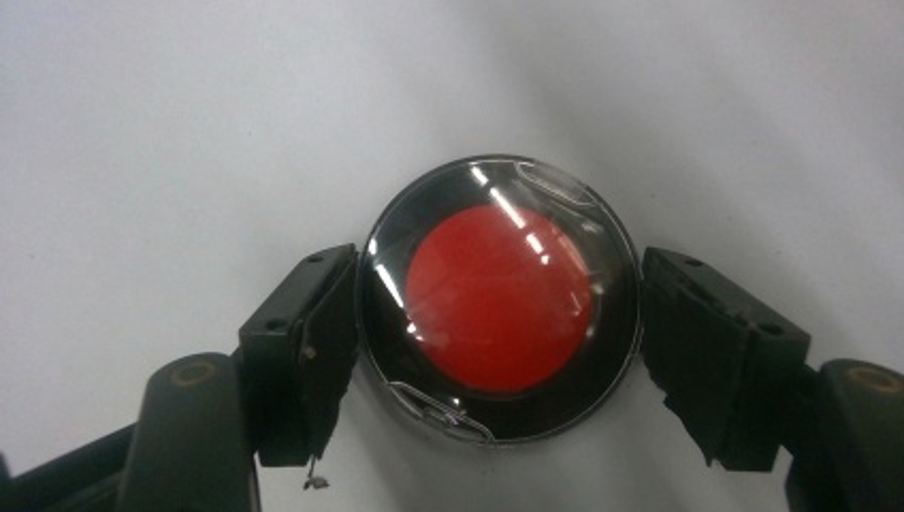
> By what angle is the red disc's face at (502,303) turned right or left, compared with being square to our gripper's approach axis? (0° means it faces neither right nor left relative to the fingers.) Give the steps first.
Normal (right, down, forward): (0.01, -0.12, -0.99)
Fingers: (-0.01, -0.31, 0.95)
Result: 0 degrees
